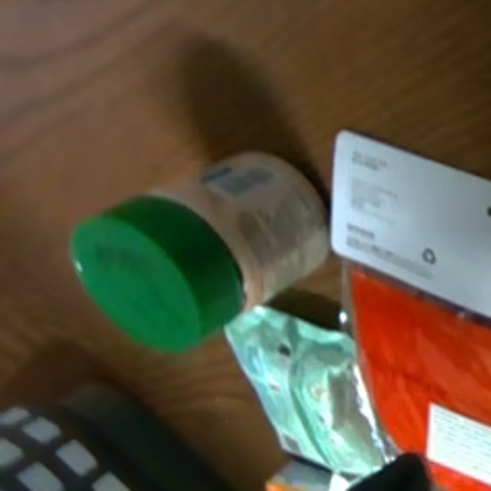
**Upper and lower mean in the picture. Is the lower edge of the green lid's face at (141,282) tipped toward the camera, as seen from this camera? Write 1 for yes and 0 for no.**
0

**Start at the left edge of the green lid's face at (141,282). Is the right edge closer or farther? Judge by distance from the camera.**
closer

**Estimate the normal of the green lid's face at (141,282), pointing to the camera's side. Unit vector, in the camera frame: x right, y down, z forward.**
x=-0.68, y=0.40, z=-0.61

